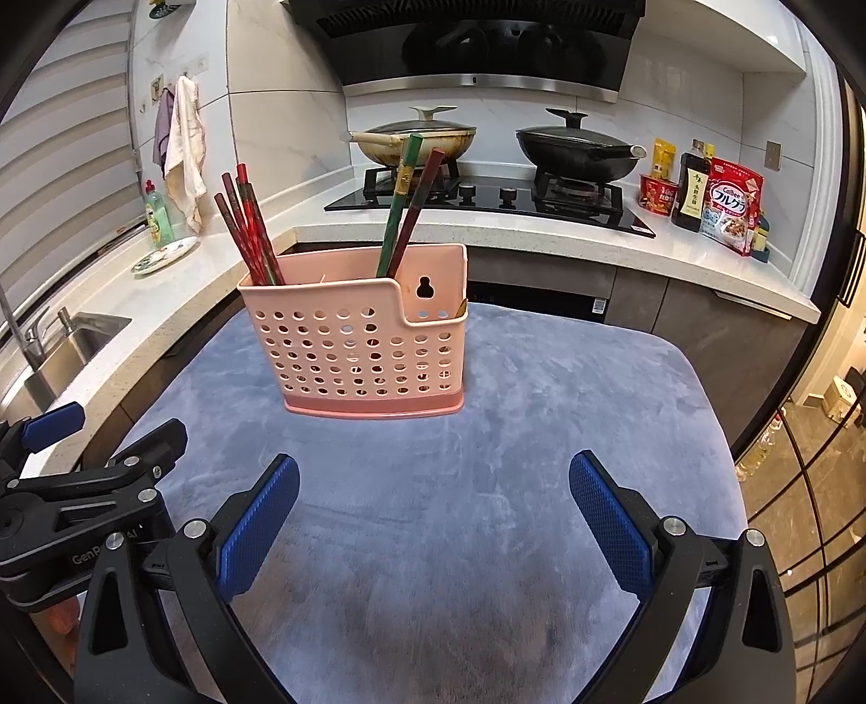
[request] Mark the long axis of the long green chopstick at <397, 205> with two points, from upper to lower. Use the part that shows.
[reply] <416, 133> and <380, 278>
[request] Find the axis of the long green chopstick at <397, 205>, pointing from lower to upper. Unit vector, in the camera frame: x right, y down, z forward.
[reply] (0.26, -0.72, -0.65)
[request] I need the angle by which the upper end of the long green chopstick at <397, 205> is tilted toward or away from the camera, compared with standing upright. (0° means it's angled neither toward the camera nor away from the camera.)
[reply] 5° toward
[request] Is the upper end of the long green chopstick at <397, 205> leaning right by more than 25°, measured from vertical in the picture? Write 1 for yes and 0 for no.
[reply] 0
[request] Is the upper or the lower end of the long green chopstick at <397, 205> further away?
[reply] Lower
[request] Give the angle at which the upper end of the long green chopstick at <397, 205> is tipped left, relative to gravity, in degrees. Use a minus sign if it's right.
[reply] -16
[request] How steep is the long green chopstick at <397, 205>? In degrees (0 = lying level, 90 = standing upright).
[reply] 73°
